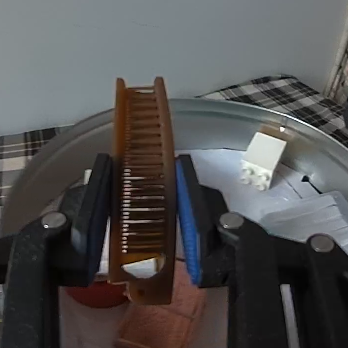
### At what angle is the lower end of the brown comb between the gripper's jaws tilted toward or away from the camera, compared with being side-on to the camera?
Toward the camera by 18°

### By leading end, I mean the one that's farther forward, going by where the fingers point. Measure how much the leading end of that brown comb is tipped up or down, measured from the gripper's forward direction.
Up by 39°

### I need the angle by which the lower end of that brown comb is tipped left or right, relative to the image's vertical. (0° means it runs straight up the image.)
Right by 1°

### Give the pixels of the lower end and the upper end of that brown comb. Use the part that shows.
<146, 304> and <142, 78>

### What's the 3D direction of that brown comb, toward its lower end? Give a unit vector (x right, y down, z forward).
x=0.06, y=0.94, z=-0.32

